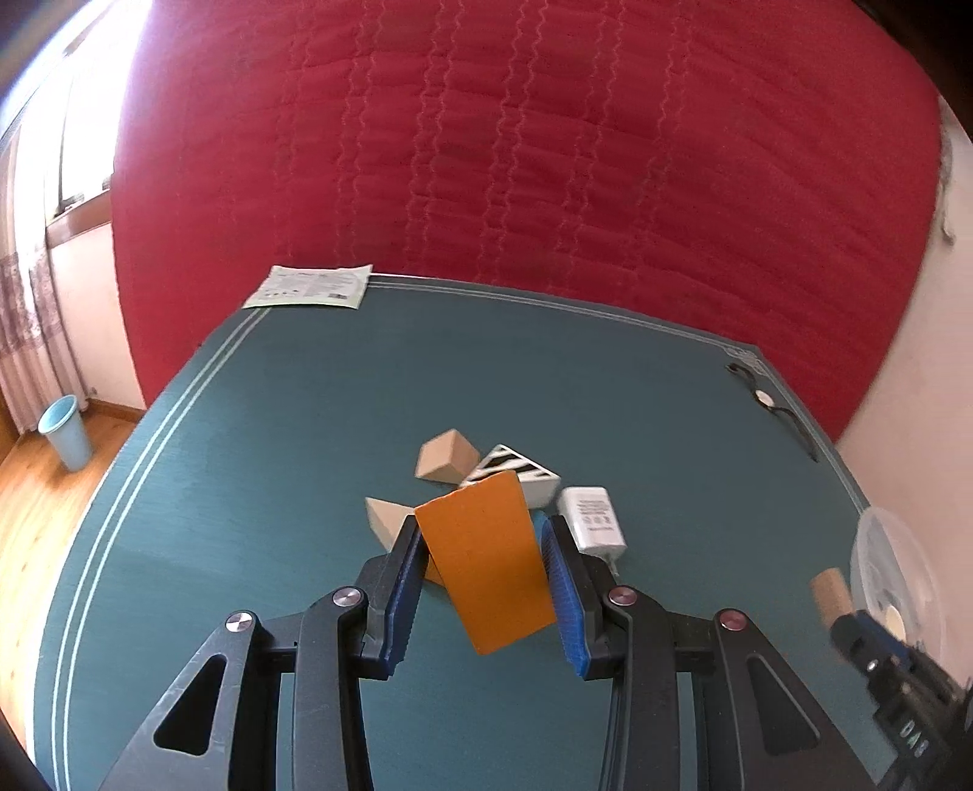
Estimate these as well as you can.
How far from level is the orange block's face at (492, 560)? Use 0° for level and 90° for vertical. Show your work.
Normal (right, down, forward): (0.24, 0.02, -0.97)
Up: (0.15, -0.77, -0.62)
Result: 52°
